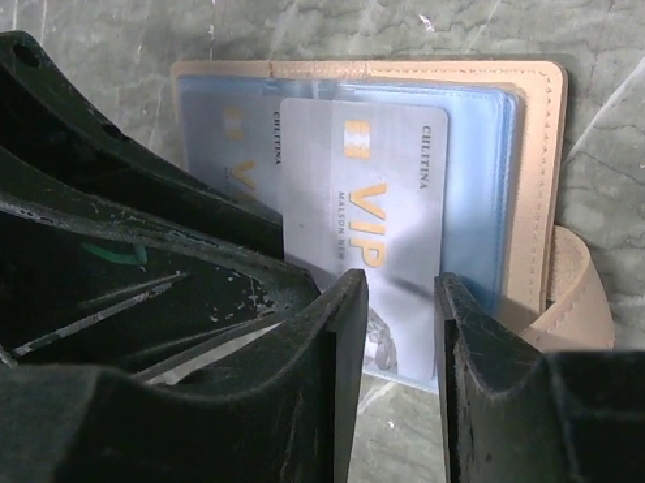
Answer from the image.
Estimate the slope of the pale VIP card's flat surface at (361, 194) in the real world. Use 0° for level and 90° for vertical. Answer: 2 degrees
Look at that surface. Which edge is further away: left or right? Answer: left
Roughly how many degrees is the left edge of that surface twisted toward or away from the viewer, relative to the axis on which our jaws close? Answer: away by 30 degrees
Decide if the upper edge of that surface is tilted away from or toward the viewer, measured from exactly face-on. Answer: toward
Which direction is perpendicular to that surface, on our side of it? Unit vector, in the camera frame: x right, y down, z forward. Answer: x=-0.65, y=0.22, z=-0.72
